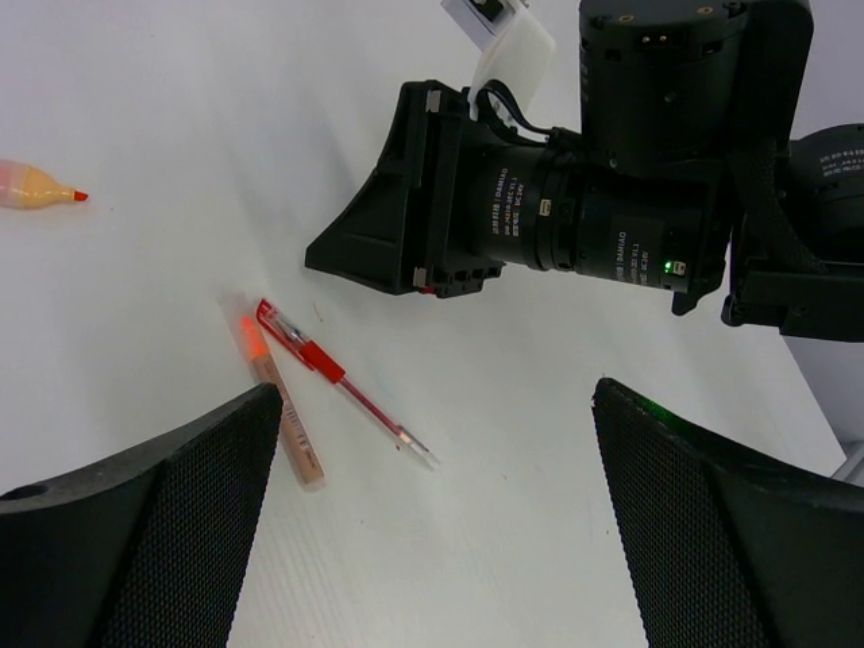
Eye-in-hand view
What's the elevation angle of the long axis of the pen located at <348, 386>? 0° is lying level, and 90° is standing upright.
0°.
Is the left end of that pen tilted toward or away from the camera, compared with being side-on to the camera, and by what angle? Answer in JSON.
{"direction": "toward", "degrees": 7}
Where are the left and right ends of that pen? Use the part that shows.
<256, 306> and <437, 465>
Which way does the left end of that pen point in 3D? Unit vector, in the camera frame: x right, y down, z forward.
x=-0.72, y=-0.68, z=-0.15
